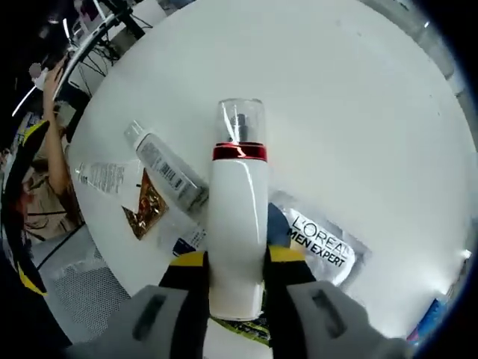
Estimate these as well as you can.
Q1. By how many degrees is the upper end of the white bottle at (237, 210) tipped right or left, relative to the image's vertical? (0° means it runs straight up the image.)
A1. Right by 2°

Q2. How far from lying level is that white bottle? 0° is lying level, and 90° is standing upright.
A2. 2°

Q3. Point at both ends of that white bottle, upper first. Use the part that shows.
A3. (240, 98) and (234, 320)

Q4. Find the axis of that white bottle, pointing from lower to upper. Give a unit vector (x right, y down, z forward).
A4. (0.03, -0.99, 0.14)

